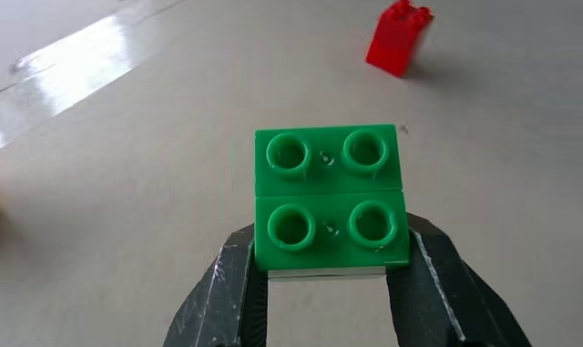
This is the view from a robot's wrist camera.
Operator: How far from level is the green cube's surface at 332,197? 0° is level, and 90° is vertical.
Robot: 19°
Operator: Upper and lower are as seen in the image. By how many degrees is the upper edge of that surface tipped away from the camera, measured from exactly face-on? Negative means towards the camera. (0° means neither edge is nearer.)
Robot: 18
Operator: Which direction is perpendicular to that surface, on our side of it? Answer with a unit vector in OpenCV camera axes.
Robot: x=-0.04, y=-0.37, z=-0.93
